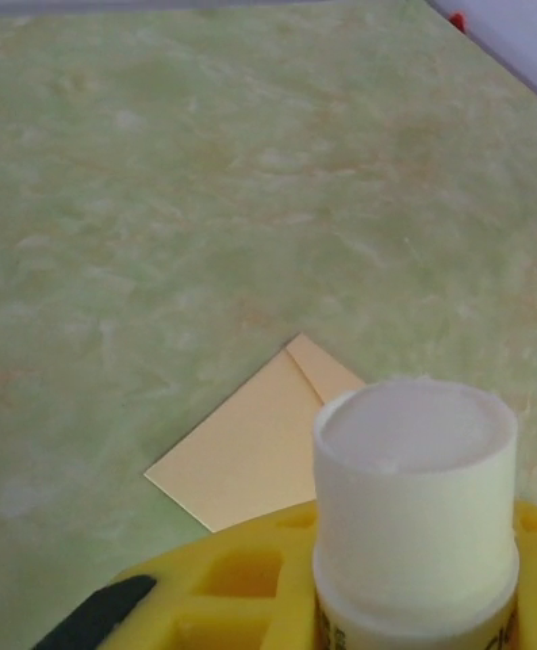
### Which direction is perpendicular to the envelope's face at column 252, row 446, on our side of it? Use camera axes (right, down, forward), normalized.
x=0.17, y=-0.58, z=-0.80

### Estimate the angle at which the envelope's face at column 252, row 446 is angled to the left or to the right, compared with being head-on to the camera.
8° right

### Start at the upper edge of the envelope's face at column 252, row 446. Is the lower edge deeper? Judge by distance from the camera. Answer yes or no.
no

